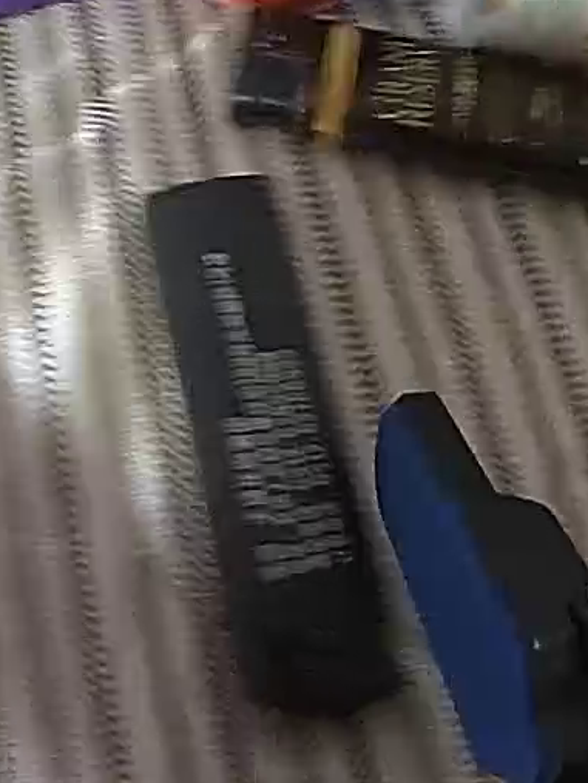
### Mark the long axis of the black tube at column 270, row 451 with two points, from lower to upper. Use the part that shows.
column 322, row 724 and column 213, row 176

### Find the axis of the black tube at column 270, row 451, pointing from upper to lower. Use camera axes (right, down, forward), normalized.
(0.21, 0.93, -0.29)

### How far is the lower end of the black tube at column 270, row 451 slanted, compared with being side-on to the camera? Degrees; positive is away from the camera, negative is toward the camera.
-15

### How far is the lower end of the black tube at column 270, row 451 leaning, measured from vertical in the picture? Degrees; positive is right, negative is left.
11

